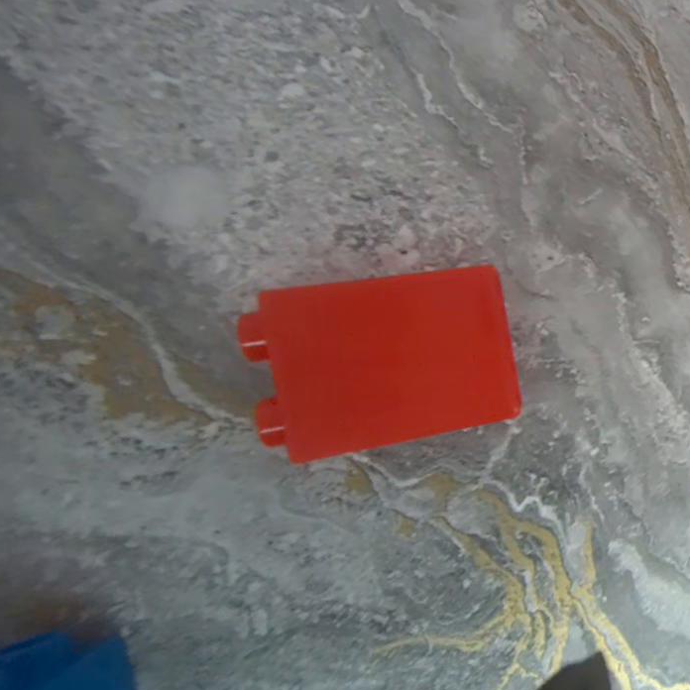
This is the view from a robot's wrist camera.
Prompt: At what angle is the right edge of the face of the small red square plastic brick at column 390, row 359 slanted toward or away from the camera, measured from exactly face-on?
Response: Toward by 11 degrees

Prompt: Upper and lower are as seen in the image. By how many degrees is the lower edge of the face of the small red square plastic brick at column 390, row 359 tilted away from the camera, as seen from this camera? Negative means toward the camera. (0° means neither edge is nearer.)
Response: 3

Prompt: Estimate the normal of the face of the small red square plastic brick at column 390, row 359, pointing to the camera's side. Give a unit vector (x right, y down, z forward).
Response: [-0.23, 0.03, -0.97]

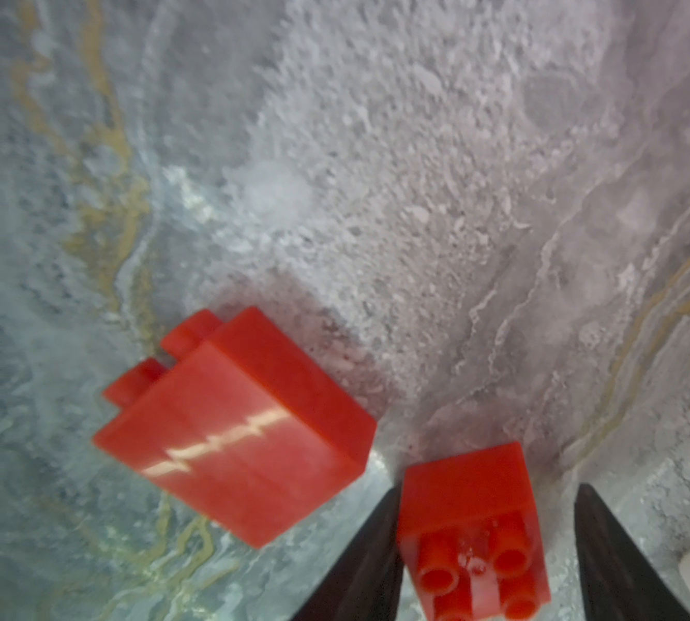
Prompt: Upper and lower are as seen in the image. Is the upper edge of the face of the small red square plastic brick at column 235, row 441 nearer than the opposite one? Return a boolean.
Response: True

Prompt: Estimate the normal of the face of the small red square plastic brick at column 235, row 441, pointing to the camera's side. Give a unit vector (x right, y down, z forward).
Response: [-0.26, 0.38, -0.89]

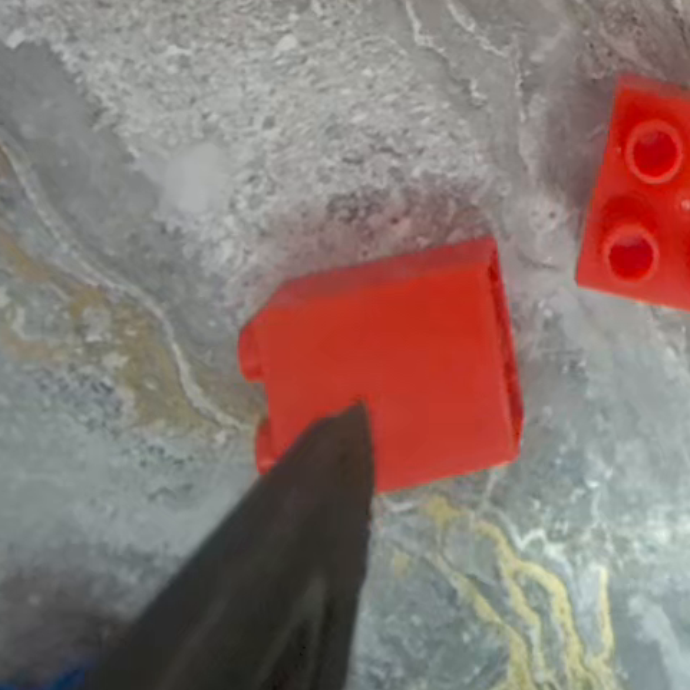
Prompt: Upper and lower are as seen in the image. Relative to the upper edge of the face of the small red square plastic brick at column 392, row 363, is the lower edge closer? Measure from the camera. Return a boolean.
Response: False

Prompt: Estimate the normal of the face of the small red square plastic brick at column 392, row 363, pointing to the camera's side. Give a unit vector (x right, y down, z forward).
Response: [-0.21, 0.35, -0.91]

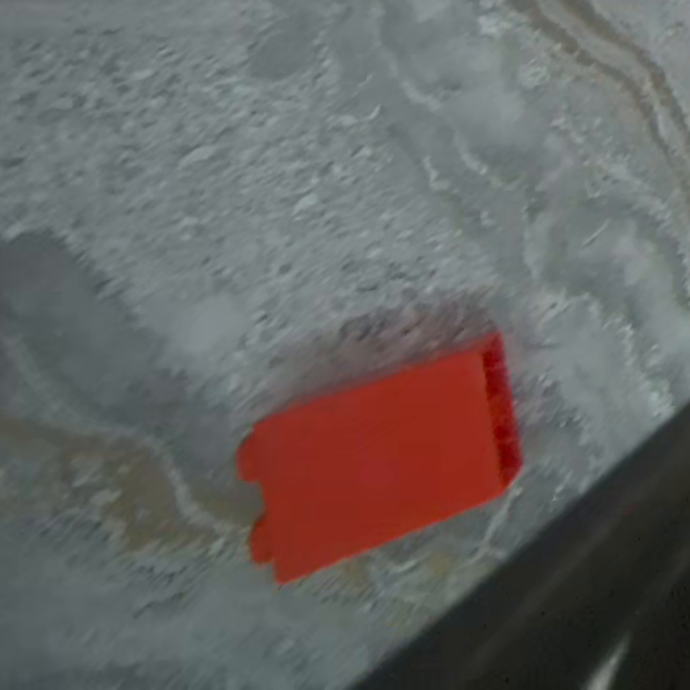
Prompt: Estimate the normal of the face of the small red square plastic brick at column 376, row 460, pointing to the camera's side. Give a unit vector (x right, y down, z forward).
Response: [-0.36, 0.20, -0.91]

